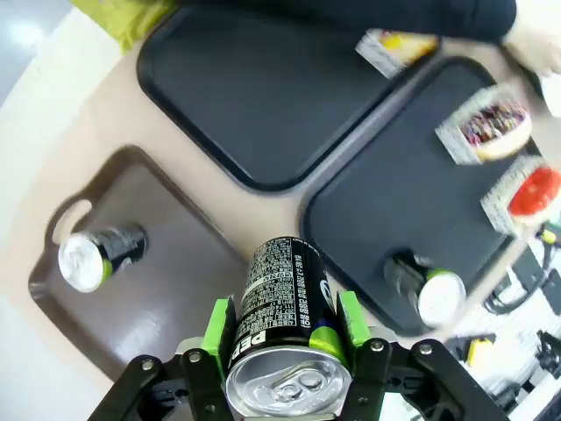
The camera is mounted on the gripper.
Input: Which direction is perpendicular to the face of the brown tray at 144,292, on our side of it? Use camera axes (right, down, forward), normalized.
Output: [0.03, 0.13, -0.99]
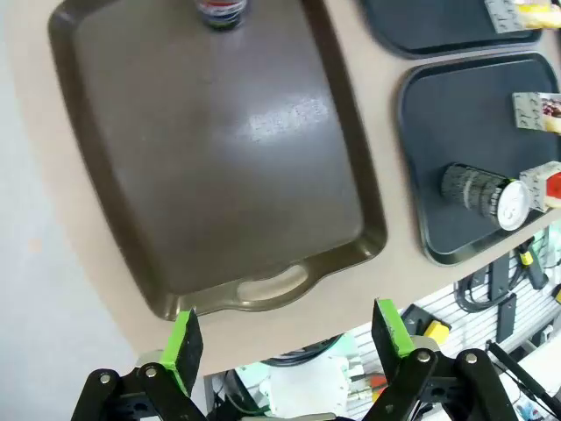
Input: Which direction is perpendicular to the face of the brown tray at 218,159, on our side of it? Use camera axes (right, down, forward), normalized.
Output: [0.14, 0.27, -0.95]
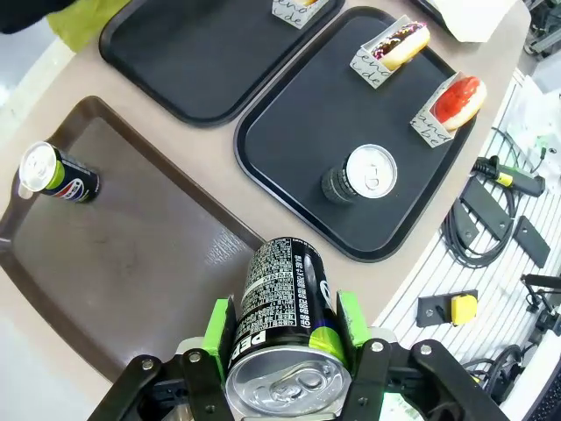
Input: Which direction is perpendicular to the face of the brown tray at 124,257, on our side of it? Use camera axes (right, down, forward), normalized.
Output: [0.11, -0.04, -0.99]
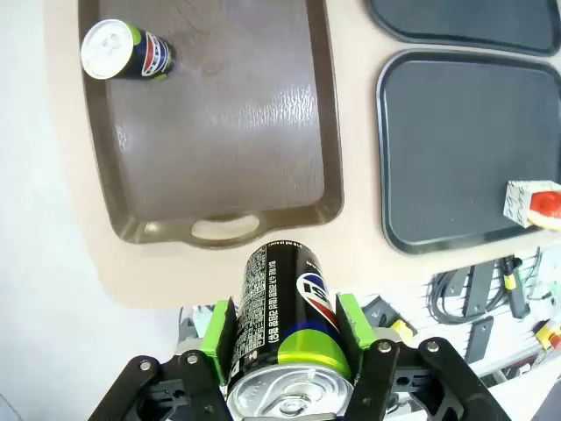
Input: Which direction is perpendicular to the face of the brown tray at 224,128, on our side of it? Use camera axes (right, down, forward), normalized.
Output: [0.02, 0.34, -0.94]
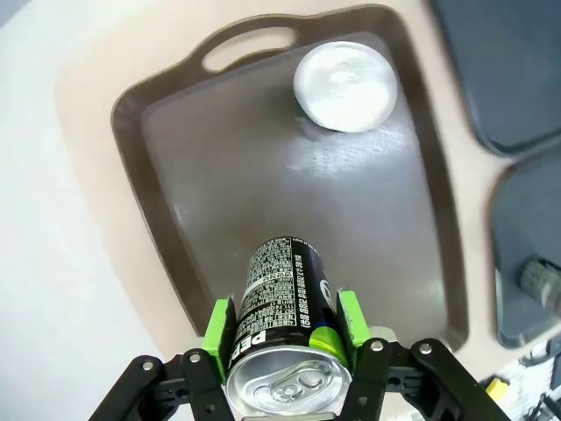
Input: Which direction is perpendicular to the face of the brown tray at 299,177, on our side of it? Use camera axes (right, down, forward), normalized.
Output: [-0.02, 0.23, -0.97]
